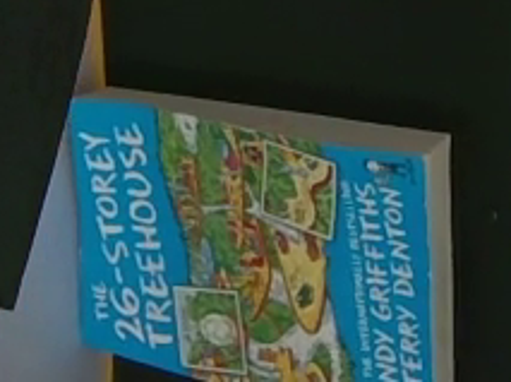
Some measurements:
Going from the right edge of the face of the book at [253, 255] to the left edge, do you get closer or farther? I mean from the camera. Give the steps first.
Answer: Normal (right, down, forward): x=-0.54, y=0.35, z=-0.76
Result: farther
